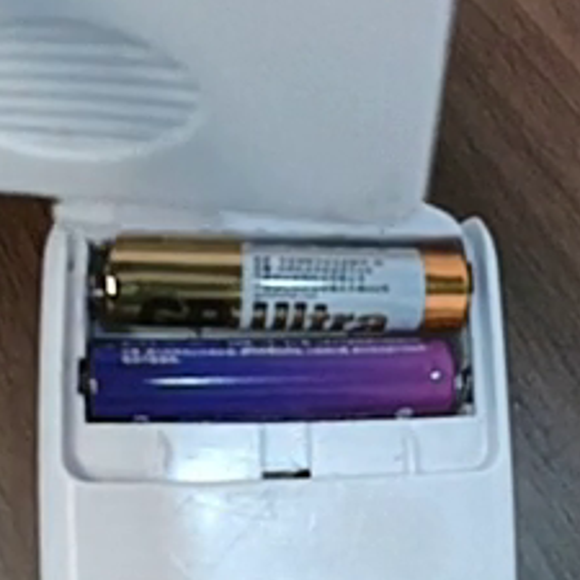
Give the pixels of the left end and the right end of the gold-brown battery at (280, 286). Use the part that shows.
(91, 280) and (470, 290)
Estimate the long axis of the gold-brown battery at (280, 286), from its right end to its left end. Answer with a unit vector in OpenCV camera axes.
x=-0.99, y=-0.03, z=-0.17
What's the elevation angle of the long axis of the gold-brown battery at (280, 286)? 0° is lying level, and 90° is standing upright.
3 degrees.
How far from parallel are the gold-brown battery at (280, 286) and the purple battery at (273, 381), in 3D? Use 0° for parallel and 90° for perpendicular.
2 degrees.
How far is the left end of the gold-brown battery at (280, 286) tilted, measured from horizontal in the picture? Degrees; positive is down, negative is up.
-2
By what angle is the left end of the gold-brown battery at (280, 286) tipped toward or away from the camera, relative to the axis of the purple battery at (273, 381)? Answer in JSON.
{"direction": "away", "degrees": 1}
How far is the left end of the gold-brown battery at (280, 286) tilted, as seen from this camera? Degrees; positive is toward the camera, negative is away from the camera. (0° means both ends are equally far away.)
9
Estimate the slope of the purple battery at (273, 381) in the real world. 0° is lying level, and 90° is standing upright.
4 degrees.
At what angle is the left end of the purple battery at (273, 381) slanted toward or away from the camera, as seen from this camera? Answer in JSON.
{"direction": "toward", "degrees": 10}
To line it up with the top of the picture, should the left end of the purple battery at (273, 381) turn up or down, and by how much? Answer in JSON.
{"turn": "up", "degrees": 2}
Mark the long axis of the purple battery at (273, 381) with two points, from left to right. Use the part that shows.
(86, 384) and (460, 374)
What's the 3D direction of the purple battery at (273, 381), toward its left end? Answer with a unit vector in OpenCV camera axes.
x=-0.98, y=0.01, z=-0.19
